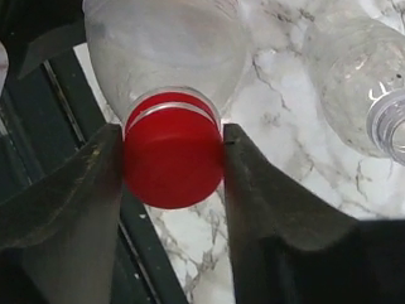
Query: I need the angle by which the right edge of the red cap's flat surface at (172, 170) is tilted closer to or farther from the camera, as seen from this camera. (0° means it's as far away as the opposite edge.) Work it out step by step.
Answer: Normal (right, down, forward): (0.07, 0.59, -0.80)
Result: 1° farther from the camera
